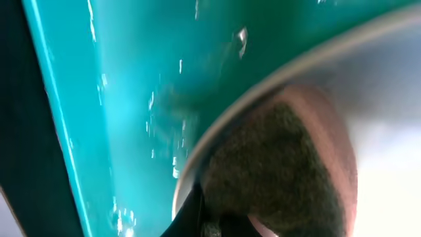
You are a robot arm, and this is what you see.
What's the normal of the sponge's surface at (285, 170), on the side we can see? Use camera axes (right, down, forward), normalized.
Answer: (-0.13, 0.13, -0.98)
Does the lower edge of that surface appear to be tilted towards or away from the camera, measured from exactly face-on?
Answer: Away.
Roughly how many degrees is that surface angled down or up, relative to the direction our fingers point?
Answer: 19 degrees up.
